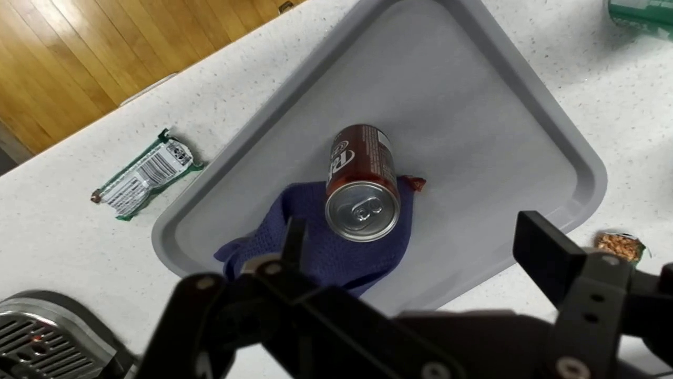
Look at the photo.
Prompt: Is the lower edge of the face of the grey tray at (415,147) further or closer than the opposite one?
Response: further

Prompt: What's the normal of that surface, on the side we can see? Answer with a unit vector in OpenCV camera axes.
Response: (-0.05, 0.52, -0.85)

